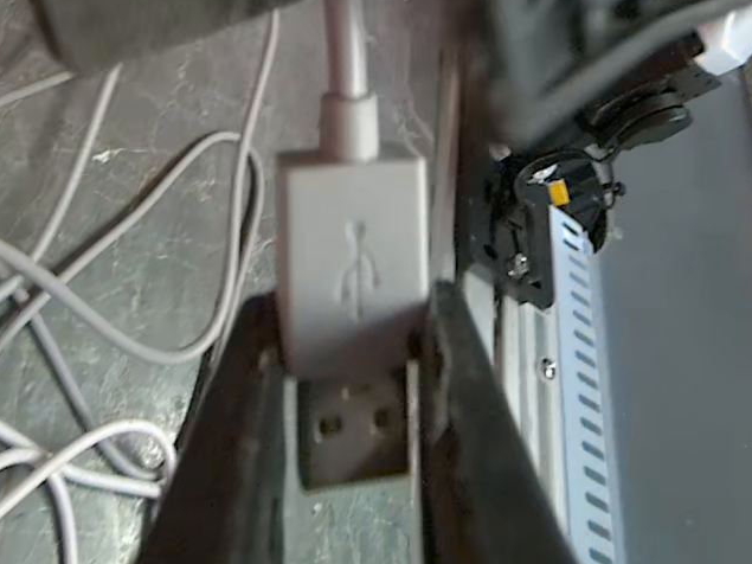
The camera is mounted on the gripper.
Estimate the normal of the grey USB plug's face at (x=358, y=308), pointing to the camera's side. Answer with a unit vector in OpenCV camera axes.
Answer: [0.17, 0.31, -0.94]
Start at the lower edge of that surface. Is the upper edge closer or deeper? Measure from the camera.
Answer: Closer.
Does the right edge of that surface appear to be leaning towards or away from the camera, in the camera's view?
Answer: Away from the camera.
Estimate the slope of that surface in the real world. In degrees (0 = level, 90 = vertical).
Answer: 46 degrees.
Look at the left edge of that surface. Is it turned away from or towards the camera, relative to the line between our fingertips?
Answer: Towards the camera.
